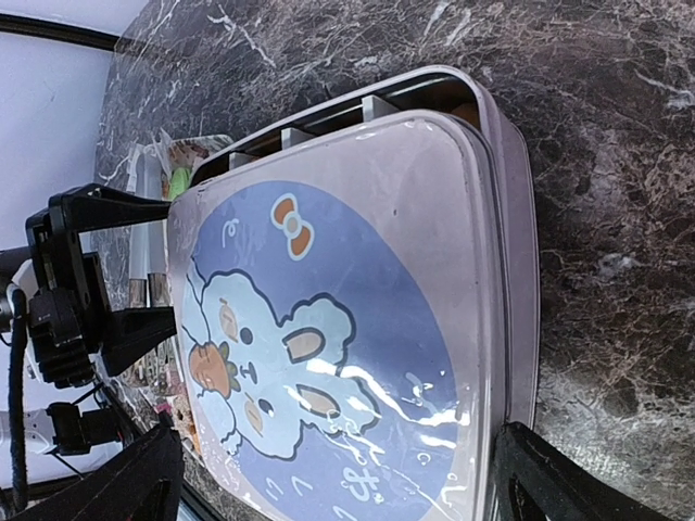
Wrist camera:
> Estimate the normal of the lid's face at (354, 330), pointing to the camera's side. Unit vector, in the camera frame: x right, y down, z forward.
(-0.63, 0.07, -0.77)
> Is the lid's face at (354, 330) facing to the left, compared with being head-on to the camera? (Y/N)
Y
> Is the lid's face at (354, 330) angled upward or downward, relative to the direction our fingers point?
Upward
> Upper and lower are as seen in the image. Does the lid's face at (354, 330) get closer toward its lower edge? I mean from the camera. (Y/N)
N
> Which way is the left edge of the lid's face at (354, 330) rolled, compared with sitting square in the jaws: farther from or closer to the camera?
Farther from the camera
